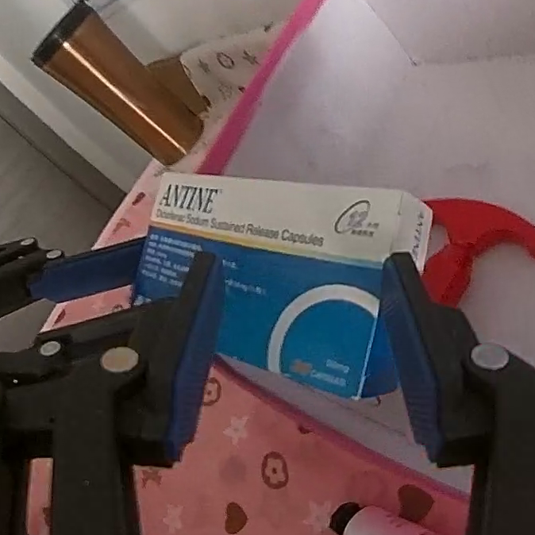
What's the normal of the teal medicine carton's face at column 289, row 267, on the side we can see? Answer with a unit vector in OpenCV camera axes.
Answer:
(-0.60, -0.20, -0.78)
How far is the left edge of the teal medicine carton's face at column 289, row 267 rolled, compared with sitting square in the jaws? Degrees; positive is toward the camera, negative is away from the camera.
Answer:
-33
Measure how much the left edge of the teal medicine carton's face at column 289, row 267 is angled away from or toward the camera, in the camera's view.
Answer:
35 degrees away from the camera
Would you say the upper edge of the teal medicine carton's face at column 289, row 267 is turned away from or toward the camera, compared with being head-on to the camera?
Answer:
away from the camera
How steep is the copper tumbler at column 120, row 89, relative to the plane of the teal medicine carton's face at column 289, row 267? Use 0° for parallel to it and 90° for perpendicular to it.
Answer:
75 degrees
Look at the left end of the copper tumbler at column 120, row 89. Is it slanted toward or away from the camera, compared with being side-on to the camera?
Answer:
toward the camera
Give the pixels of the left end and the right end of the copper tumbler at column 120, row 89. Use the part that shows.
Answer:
column 55, row 25 and column 188, row 152
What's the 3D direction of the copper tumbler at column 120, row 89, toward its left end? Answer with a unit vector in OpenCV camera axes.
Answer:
(-0.58, -0.45, -0.68)
